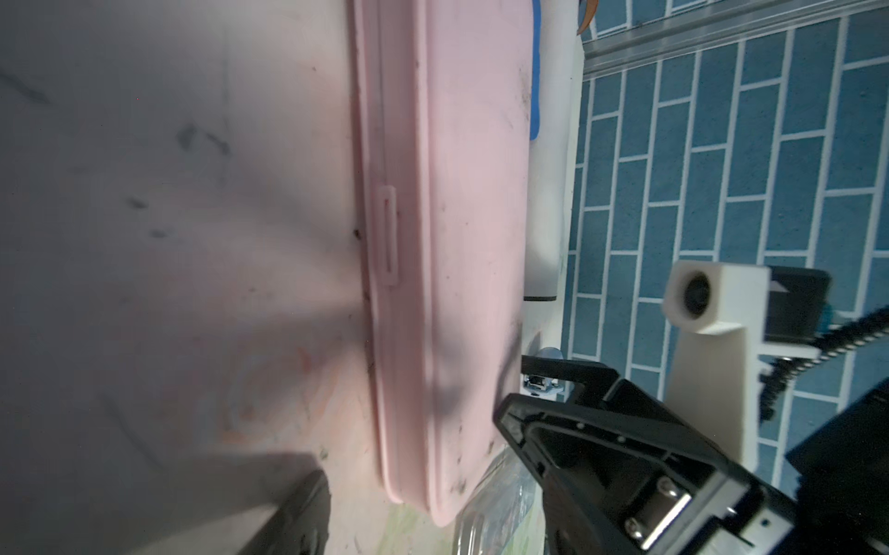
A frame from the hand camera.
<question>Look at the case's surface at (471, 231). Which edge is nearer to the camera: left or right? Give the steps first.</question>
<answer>Normal (right, down, forward): [0.86, 0.06, -0.51]
Result: Left.</answer>
